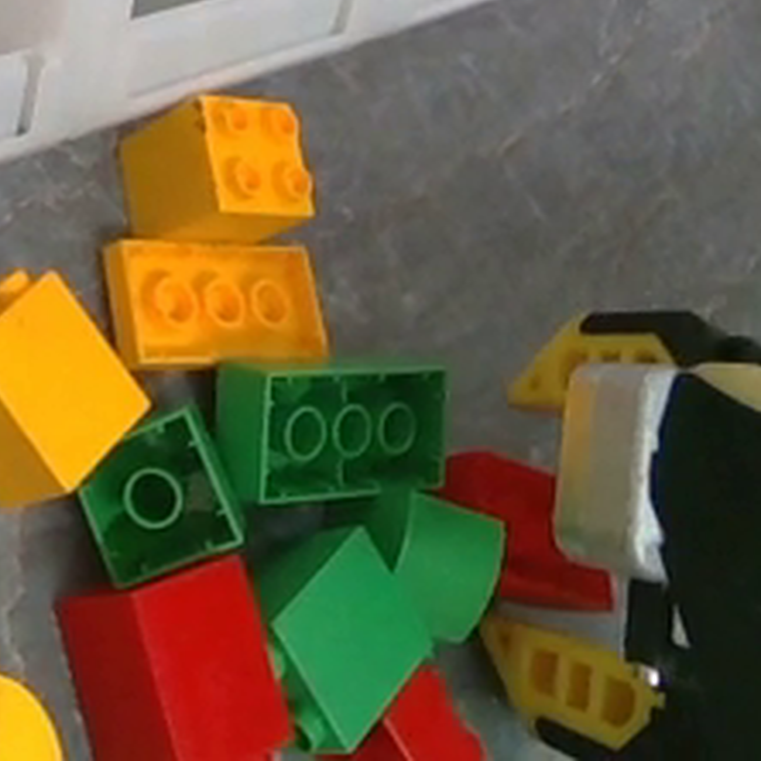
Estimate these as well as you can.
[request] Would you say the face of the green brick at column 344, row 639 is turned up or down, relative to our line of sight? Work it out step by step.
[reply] Normal (right, down, forward): x=0.69, y=-0.26, z=-0.68
Result: up
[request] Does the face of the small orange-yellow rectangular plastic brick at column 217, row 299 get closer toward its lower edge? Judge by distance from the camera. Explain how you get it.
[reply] Normal (right, down, forward): x=0.70, y=-0.14, z=-0.70
Result: yes
